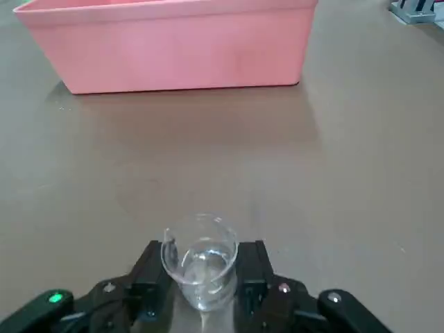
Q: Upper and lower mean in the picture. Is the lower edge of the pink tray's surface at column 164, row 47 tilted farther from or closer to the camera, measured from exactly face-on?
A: farther from the camera
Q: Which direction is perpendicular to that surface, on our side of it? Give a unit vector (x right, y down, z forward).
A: x=-0.06, y=0.77, z=-0.63
